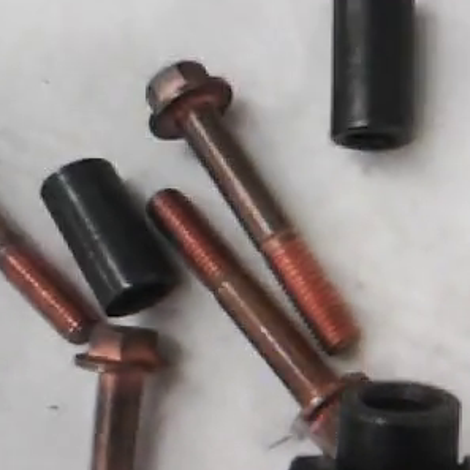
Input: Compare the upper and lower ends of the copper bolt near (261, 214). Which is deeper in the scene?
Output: Upper.
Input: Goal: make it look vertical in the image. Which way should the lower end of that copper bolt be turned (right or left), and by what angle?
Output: Turn it left by 33°.
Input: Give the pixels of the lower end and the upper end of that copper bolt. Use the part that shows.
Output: (349, 348) and (164, 68)
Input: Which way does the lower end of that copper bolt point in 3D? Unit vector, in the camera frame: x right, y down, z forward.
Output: (0.50, 0.80, -0.33)
